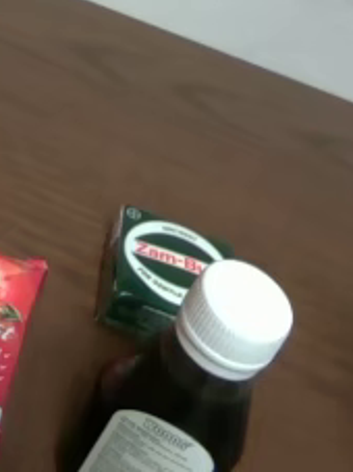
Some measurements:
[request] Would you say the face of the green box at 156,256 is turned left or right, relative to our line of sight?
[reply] right
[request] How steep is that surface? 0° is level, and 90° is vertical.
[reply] 2°
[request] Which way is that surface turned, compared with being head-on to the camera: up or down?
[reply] up
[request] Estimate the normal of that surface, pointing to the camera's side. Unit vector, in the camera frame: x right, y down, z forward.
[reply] x=0.40, y=-0.67, z=-0.62
